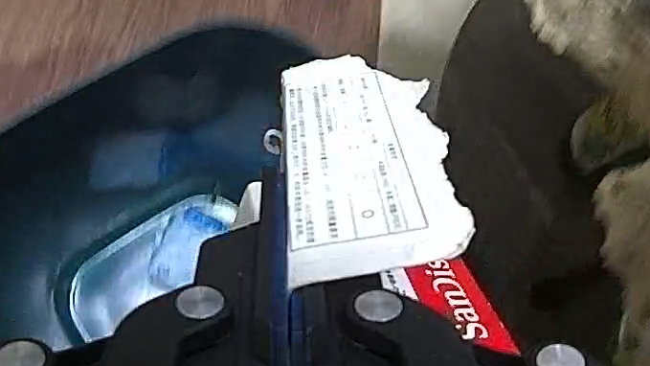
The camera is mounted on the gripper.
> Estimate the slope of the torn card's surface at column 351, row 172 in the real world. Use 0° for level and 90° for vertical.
40°
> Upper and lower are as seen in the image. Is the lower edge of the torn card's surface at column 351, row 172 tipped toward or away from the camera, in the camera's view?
toward
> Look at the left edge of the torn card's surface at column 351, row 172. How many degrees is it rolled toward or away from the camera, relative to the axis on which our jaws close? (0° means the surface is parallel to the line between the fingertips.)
away by 10°
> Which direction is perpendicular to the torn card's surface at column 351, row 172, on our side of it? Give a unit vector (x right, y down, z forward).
(-0.13, -0.76, -0.64)
